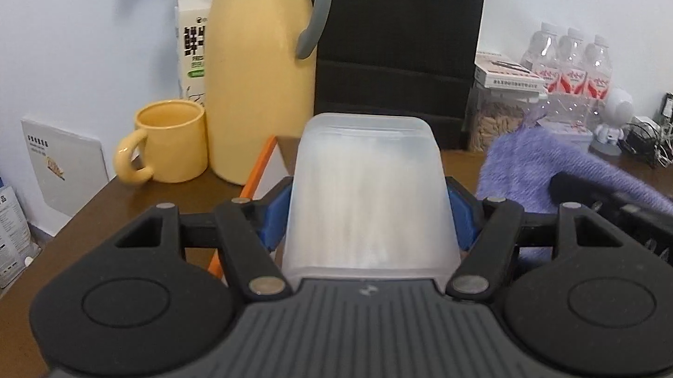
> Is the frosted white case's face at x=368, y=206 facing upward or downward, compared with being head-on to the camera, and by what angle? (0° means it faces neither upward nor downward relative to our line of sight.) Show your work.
Normal (right, down, forward): (0.00, -0.54, -0.84)
Result: Upward by 30 degrees.
